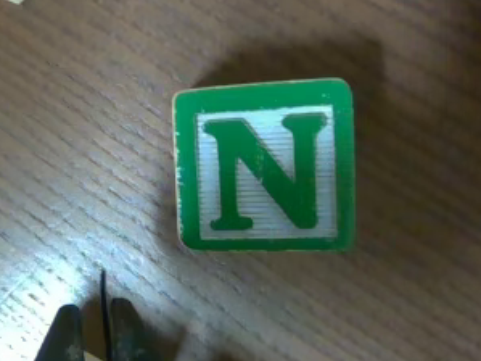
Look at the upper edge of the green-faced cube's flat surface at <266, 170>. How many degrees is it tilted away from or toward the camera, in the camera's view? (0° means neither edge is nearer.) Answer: Toward by 7 degrees
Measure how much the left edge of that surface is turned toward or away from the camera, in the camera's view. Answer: Toward by 5 degrees
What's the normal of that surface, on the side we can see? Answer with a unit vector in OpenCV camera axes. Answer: (0.05, 0.14, -0.99)
